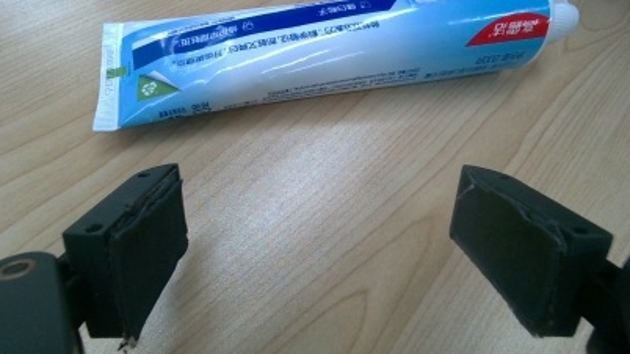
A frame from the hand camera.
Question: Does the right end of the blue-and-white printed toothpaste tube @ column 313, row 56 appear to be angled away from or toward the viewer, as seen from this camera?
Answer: away from the viewer

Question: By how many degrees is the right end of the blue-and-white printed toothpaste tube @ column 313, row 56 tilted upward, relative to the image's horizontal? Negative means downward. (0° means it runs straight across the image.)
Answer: 5

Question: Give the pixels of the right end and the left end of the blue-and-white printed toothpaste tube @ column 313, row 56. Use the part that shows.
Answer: column 574, row 34 and column 78, row 76

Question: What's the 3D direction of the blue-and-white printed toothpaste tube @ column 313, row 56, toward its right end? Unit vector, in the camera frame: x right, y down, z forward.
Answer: x=0.98, y=-0.12, z=0.16

